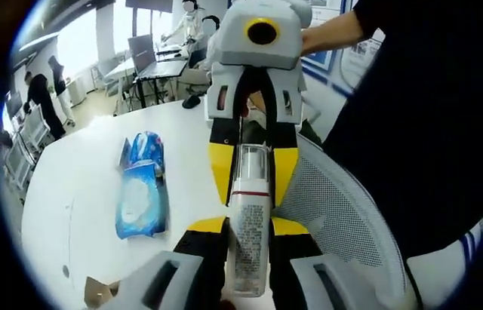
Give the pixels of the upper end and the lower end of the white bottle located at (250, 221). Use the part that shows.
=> (253, 144) and (247, 296)
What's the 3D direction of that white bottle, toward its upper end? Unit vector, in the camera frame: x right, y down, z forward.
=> x=0.06, y=-0.88, z=0.47
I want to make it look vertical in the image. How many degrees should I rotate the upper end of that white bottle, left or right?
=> Turn it 2° left
